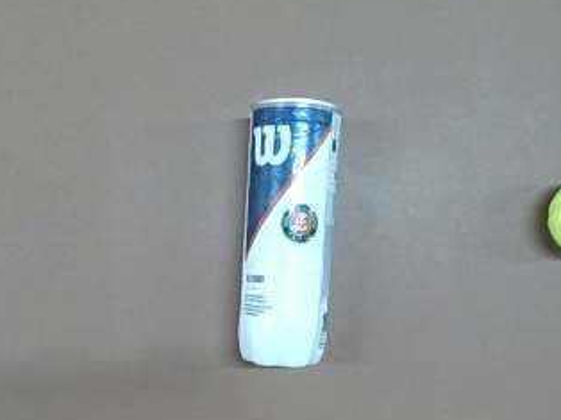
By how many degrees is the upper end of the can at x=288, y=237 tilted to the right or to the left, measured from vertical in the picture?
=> To the right by 3°.
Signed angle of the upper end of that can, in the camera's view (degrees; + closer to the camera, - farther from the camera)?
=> -1
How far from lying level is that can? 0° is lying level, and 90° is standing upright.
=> 0°.
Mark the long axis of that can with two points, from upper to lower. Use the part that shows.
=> x=295, y=99 and x=282, y=366
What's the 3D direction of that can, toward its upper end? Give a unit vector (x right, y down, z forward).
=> [0.04, -1.00, 0.06]
